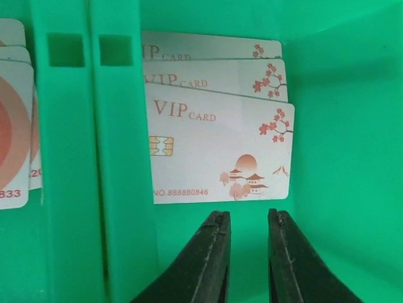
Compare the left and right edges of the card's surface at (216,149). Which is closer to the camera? Left.
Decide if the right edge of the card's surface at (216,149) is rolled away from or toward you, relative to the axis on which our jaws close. Away.
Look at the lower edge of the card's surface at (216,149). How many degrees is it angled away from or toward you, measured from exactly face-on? Away by 5 degrees.
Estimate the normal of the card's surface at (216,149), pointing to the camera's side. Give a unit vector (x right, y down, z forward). x=0.35, y=0.09, z=-0.93
